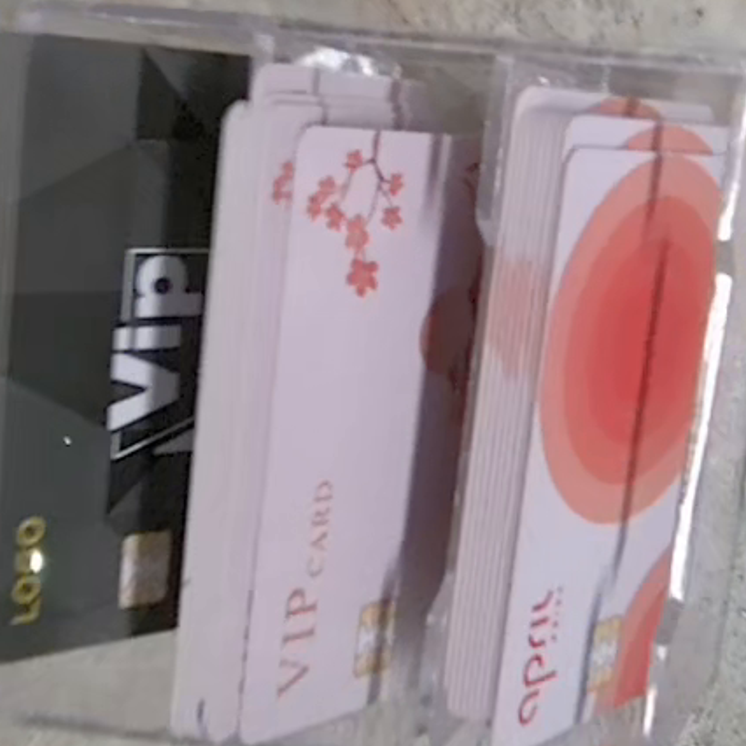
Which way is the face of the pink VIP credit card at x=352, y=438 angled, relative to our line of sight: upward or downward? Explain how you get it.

Normal (right, down, forward): (0.67, 0.27, -0.69)
Result: downward

